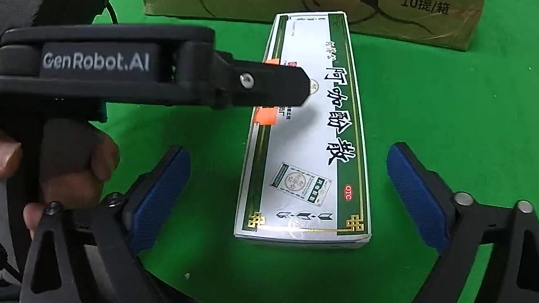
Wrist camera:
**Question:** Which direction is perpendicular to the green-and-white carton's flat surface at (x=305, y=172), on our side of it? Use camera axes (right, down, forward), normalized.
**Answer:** [-0.16, -0.45, -0.88]

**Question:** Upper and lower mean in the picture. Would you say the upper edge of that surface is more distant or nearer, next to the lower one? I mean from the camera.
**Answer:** more distant

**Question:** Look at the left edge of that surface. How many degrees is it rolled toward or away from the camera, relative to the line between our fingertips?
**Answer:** 6 degrees away

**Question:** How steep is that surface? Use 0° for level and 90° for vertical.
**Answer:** 0 degrees

